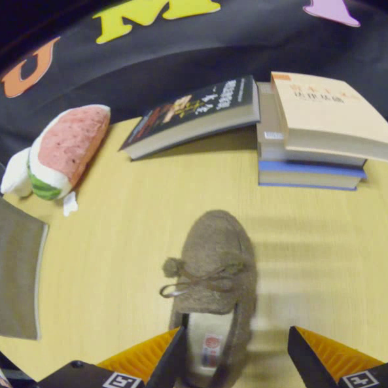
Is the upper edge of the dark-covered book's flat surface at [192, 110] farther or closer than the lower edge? Farther.
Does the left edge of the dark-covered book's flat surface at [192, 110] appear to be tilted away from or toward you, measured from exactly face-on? Away.
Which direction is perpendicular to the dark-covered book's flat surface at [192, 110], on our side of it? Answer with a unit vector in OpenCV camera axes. (-0.53, -0.52, -0.67)
